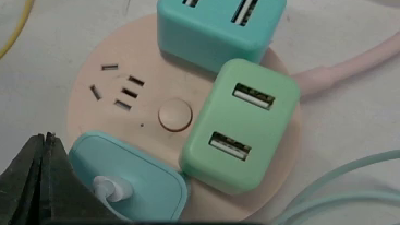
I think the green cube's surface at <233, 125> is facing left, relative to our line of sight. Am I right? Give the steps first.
Normal (right, down, forward): (0.11, -0.19, -0.97)
Result: no
